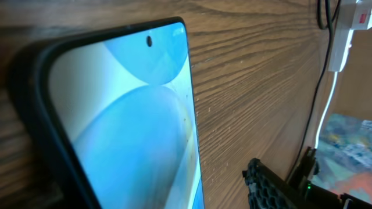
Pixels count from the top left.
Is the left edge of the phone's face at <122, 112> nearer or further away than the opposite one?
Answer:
Nearer.
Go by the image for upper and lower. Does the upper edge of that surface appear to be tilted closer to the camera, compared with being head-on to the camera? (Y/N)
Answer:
Y
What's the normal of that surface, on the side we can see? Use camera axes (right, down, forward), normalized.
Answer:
x=0.79, y=0.16, z=-0.59
